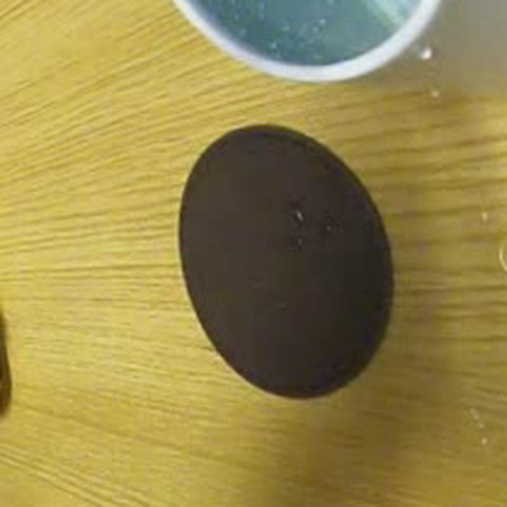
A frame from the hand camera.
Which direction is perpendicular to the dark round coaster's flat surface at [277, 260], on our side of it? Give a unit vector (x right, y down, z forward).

[-0.61, 0.15, -0.78]

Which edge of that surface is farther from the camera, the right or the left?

Left

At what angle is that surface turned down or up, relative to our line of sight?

Down by 11°

